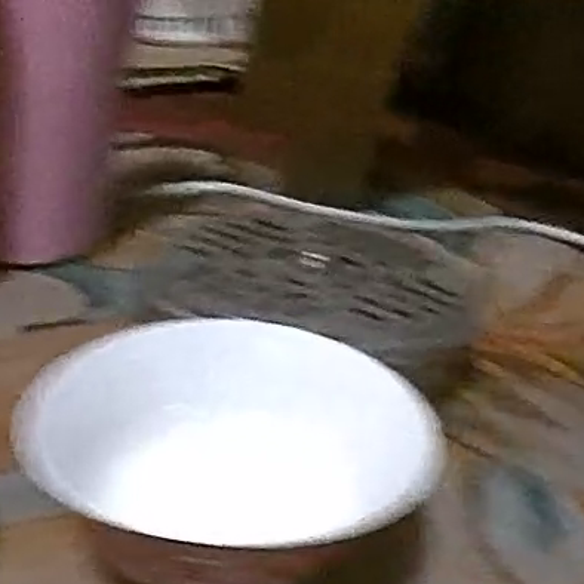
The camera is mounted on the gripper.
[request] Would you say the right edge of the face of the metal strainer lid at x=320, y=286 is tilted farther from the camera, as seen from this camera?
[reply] Yes.
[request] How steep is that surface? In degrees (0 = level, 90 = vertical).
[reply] 1°.
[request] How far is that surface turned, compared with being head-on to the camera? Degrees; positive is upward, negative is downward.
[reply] 65
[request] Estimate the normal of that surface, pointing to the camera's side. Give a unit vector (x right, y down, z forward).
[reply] x=0.15, y=-0.89, z=-0.43
